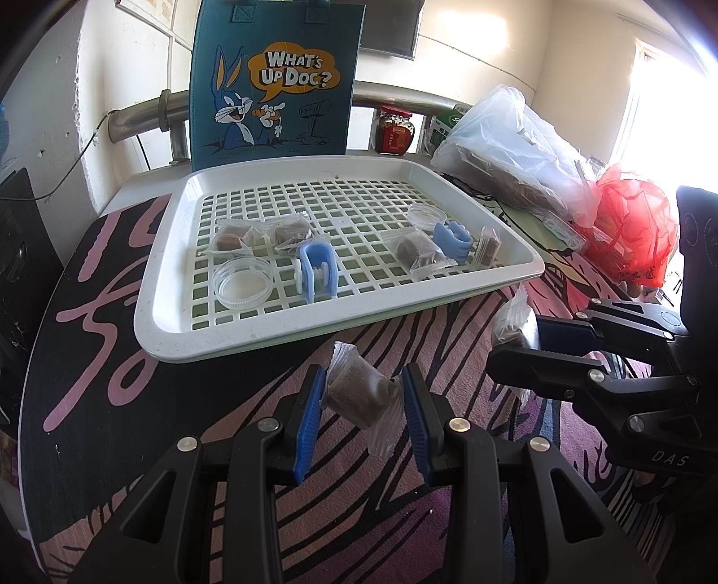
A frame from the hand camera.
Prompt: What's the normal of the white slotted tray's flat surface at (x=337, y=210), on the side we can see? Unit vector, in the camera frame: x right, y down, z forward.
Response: (0.13, -0.72, -0.68)

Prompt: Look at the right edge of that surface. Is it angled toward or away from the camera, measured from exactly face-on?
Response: away from the camera

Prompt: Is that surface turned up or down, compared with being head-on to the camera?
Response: up

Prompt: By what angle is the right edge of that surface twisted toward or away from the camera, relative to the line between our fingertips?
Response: 7° away from the camera

